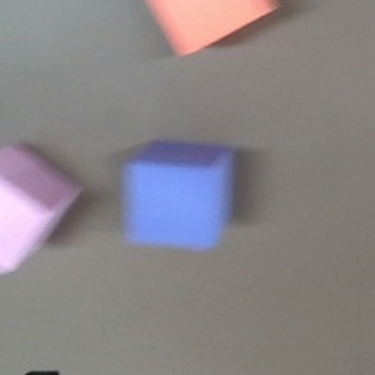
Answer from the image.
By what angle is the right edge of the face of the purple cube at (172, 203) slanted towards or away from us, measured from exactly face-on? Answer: 14 deg towards
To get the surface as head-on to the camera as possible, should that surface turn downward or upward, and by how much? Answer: Turn it 20 deg up
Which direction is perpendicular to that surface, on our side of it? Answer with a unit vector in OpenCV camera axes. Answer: x=-0.21, y=0.31, z=-0.93
